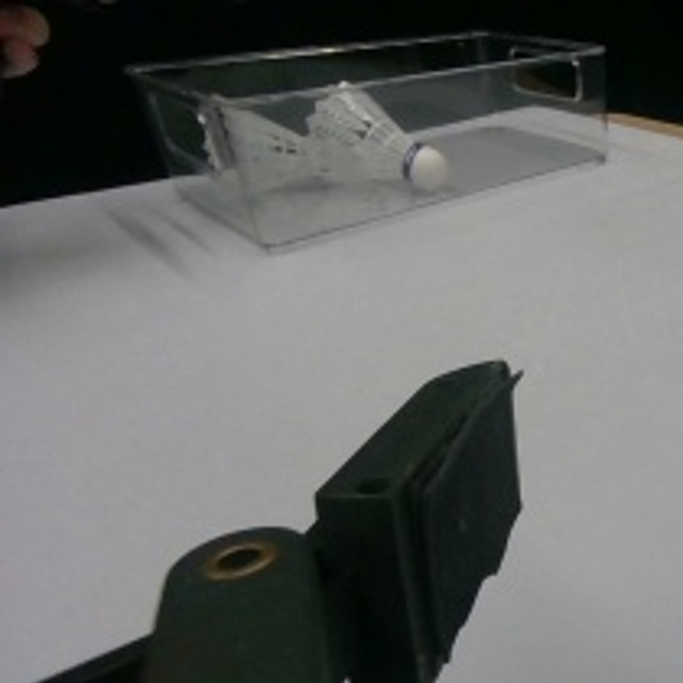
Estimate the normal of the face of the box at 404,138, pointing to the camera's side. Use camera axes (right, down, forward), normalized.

(0.40, 0.42, -0.81)

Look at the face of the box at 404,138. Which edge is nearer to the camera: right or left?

The left edge

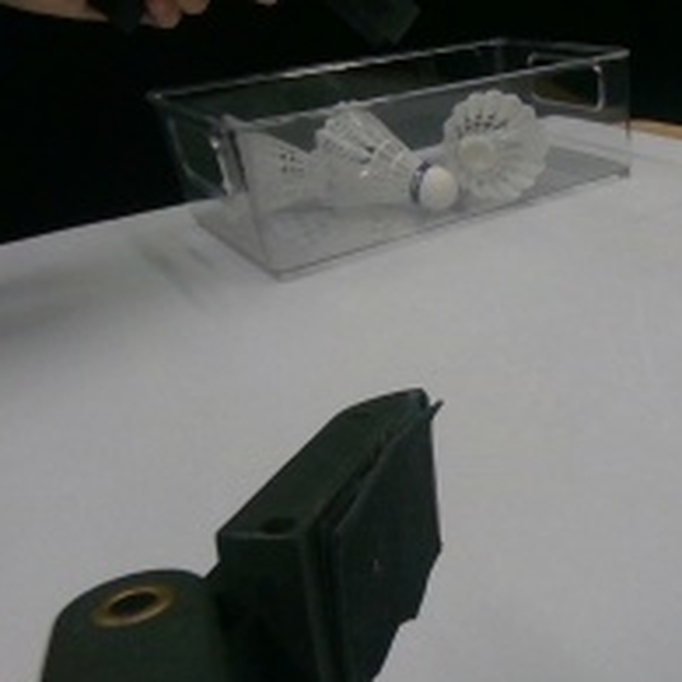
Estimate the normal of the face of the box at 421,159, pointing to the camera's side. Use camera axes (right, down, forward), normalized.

(0.37, 0.40, -0.84)

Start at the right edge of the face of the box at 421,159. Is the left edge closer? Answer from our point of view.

Yes

